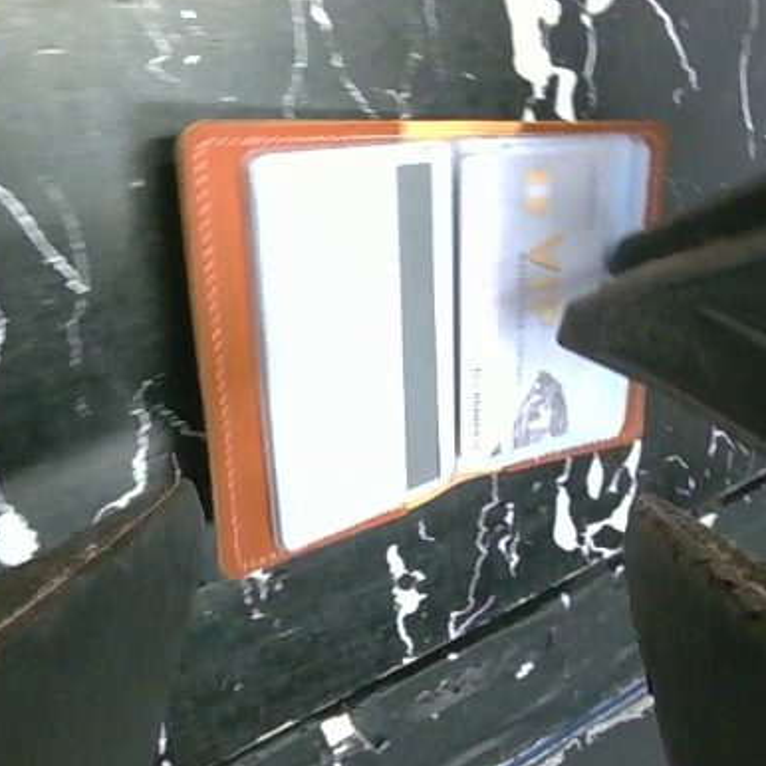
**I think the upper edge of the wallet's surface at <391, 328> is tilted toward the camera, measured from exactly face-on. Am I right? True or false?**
True.

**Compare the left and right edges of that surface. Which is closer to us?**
Left.

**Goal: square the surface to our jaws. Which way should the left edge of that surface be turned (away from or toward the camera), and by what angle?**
Turn it away from the camera by 33 degrees.

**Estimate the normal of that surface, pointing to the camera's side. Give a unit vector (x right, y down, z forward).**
[0.51, 0.26, -0.82]

